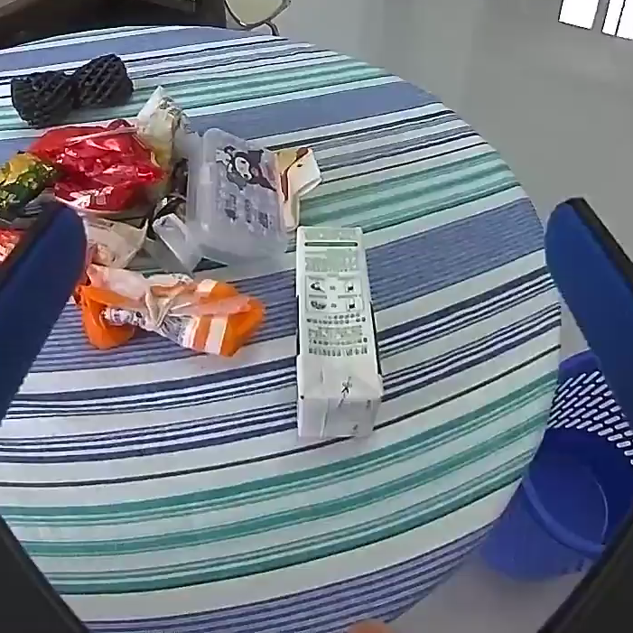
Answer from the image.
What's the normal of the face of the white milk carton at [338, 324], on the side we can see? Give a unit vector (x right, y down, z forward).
[0.05, -0.59, -0.80]

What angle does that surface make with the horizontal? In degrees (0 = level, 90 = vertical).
1°

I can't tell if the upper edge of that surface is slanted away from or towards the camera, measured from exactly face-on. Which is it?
away from the camera

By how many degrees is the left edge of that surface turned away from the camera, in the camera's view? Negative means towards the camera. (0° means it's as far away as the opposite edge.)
-5

